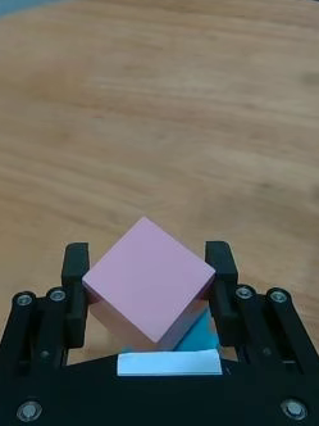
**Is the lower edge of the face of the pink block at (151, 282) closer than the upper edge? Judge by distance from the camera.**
Yes.

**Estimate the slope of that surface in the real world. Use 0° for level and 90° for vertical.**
8°.

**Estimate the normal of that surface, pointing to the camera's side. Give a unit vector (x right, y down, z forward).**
x=0.05, y=-0.48, z=-0.88

